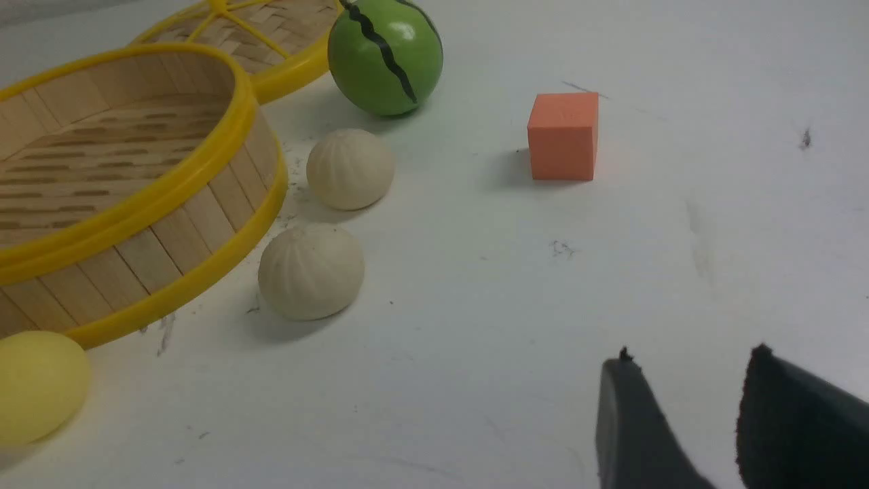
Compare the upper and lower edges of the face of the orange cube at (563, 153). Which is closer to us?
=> Upper.
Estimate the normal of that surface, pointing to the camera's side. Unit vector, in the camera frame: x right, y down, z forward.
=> [-0.24, 0.70, -0.68]
